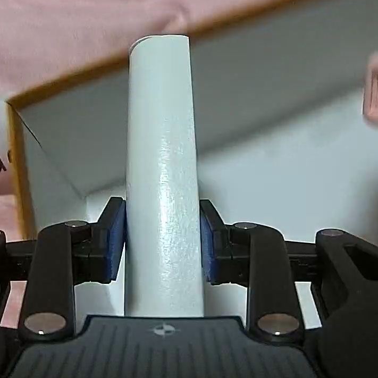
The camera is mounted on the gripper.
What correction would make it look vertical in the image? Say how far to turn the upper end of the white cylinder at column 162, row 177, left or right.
turn it 1° right
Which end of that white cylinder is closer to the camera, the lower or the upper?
lower
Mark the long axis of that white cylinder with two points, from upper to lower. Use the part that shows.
column 160, row 35 and column 164, row 318
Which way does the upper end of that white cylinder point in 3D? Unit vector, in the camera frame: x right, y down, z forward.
x=-0.04, y=-0.95, z=0.30
